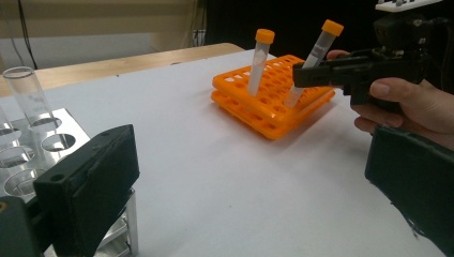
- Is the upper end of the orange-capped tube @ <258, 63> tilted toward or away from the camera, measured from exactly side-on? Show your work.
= Ends: upper <266, 29>; lower <250, 95>
Axis, lower to upper (right, down, forward): x=0.15, y=-0.80, z=-0.58
Result: toward
